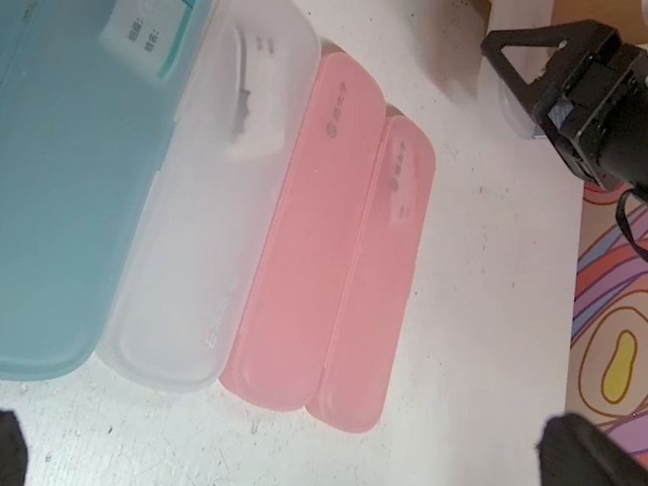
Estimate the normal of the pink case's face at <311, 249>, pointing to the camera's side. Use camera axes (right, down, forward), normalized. x=0.72, y=0.10, z=-0.68
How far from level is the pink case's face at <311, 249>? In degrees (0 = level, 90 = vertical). 4°
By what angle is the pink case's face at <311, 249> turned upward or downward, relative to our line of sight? downward by 9°
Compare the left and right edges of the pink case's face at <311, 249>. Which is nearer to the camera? the left edge
